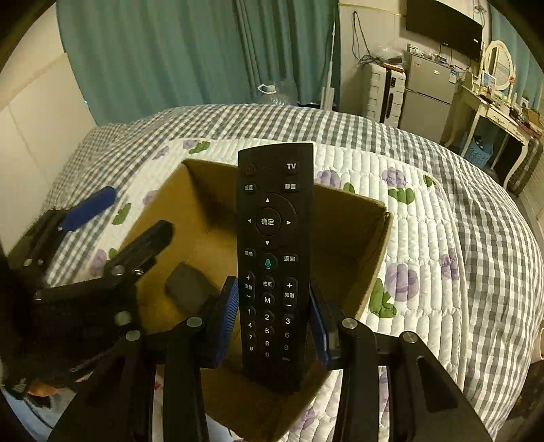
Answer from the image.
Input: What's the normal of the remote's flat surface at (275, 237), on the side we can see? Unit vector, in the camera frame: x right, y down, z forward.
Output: x=-0.34, y=0.02, z=-0.94
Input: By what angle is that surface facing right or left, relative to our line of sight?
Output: left by 19 deg
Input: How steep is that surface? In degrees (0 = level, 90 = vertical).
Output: 38 deg
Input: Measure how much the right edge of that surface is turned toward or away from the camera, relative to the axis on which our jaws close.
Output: toward the camera by 20 deg
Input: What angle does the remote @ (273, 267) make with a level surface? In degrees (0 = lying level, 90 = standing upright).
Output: 35 deg
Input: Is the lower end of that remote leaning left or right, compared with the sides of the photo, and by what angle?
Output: left by 1 deg
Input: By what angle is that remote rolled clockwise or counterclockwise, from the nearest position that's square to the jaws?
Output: clockwise by 1 deg
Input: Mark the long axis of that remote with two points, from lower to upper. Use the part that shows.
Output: (271, 391) and (275, 141)
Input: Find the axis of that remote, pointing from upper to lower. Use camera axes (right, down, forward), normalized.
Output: x=-0.01, y=1.00, z=0.01
